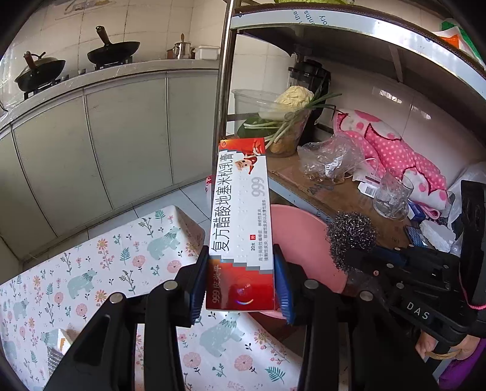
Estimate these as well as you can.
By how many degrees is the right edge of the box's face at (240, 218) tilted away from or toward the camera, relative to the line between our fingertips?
Toward by 8 deg.
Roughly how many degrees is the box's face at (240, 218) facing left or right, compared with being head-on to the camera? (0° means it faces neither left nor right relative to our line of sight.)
Left by 9 deg.
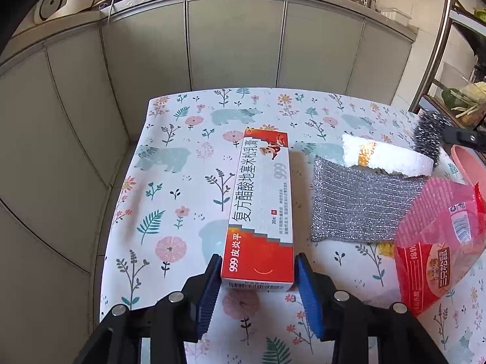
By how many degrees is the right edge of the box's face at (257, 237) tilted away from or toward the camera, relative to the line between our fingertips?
Toward by 2 deg.
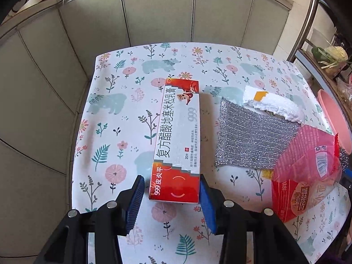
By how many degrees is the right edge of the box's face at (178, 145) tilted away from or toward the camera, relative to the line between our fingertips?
Toward by 1 deg.
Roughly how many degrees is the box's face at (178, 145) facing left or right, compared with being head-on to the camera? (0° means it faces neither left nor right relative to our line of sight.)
Right by 3 deg.
